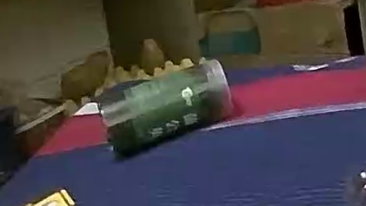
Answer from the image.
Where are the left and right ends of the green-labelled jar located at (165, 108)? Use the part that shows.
(103, 130) and (229, 87)
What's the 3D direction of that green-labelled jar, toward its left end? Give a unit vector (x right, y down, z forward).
[-0.95, 0.28, -0.15]
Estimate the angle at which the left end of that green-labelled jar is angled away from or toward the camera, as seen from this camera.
Toward by 7°.
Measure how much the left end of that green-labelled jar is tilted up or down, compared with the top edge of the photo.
Down by 19°.
